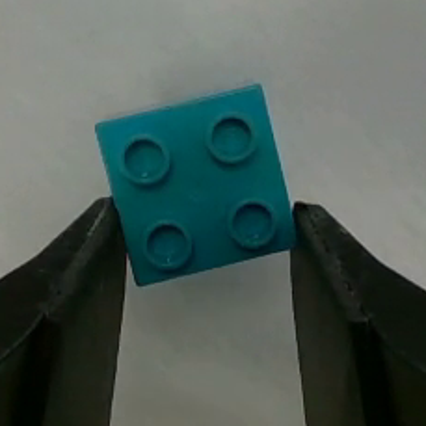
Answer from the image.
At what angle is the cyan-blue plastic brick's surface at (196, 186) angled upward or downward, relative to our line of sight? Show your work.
Normal (right, down, forward): x=0.05, y=0.11, z=-0.99
Result: 5 degrees downward

